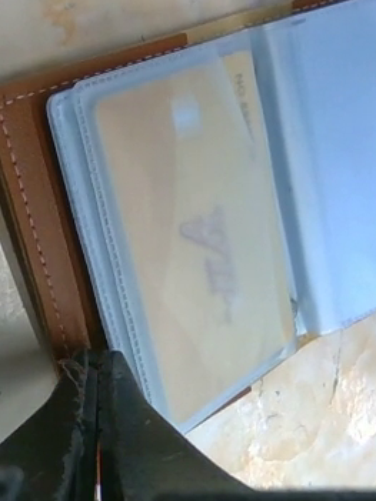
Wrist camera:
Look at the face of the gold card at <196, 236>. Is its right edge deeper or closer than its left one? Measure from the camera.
Deeper
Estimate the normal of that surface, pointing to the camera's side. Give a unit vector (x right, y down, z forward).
[0.66, 0.08, -0.75]
